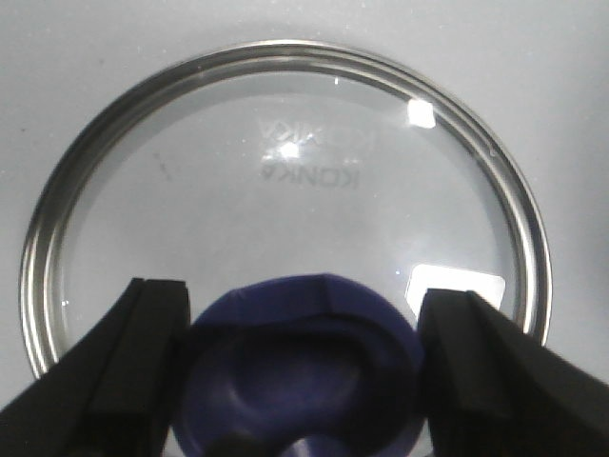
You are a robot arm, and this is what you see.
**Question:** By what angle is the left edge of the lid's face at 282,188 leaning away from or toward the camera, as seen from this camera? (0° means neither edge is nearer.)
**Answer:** Toward the camera by 1 deg

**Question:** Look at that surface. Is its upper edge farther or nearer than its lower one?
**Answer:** Nearer

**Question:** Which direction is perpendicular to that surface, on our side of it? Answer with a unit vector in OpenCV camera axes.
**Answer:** [0.06, 0.25, -0.97]

